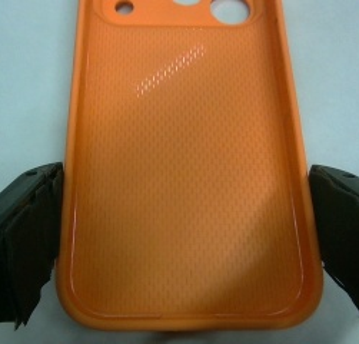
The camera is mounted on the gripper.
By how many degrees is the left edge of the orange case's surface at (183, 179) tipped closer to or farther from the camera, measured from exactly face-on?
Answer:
closer to the camera by 3°
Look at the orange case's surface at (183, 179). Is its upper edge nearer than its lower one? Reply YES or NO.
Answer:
NO
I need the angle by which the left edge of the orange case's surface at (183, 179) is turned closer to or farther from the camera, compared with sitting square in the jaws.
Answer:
farther from the camera by 2°
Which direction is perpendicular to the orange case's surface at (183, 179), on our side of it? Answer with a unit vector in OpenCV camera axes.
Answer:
(0.04, -0.28, -0.96)
